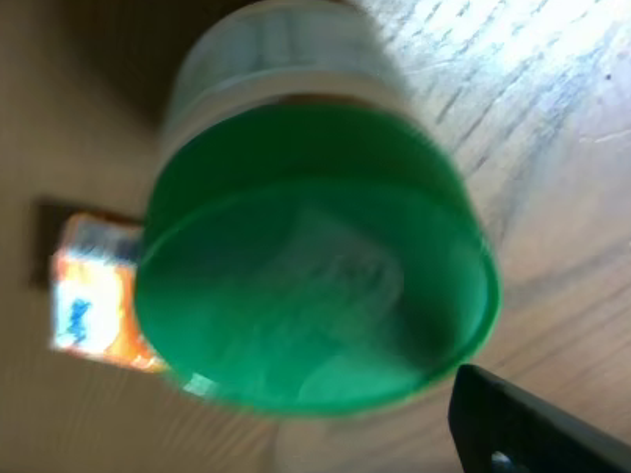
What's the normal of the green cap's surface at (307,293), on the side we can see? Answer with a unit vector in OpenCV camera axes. (0.08, 0.61, -0.79)
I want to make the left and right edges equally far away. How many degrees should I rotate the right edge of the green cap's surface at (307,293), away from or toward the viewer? Turn it toward the viewer by 5°.
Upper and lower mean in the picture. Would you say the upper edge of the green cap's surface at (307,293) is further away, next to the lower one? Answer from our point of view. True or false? False.
